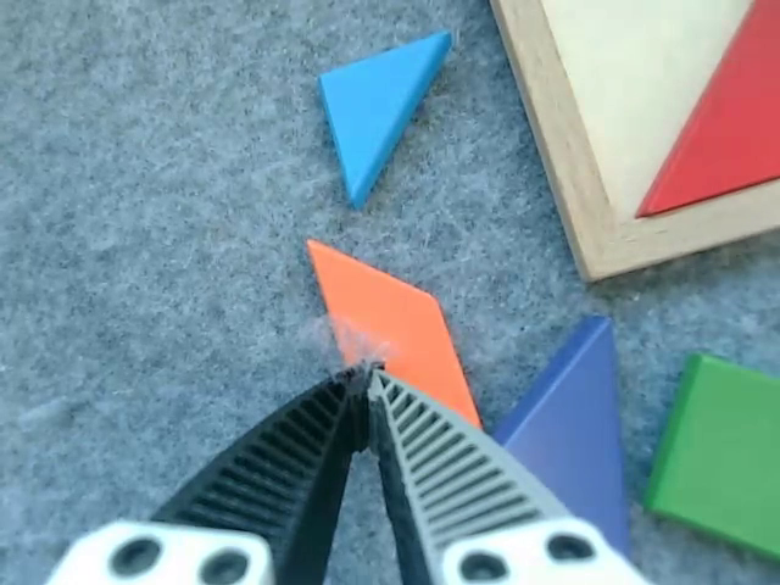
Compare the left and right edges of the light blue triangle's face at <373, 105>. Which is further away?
the left edge
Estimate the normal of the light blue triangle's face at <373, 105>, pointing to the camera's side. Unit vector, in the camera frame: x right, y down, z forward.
[-0.15, -0.07, -0.99]
